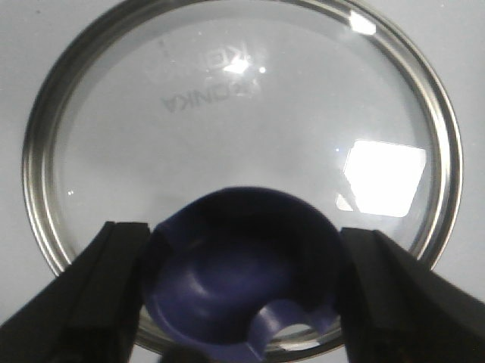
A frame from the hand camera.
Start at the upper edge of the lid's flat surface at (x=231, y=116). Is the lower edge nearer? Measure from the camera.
No
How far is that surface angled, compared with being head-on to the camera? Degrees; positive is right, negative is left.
-2
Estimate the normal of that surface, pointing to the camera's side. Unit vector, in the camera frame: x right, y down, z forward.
[0.00, 0.38, -0.93]
